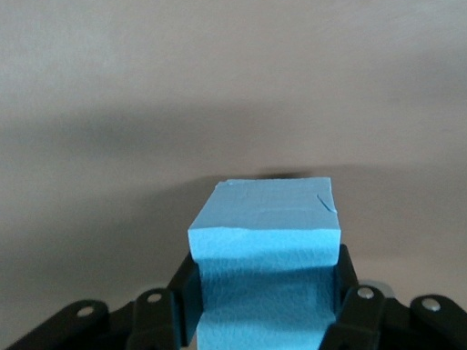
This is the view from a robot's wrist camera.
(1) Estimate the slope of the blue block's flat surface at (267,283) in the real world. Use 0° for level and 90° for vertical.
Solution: 2 degrees
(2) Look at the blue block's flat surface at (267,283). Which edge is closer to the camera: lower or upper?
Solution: the upper edge
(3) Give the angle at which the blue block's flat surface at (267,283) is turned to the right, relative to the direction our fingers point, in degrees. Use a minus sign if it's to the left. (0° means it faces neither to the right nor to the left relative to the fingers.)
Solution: -1
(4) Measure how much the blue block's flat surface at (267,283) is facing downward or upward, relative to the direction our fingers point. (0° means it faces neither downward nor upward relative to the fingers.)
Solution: downward by 5 degrees
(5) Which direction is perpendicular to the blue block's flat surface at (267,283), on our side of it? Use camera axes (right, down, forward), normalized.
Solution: x=-0.17, y=0.32, z=-0.93
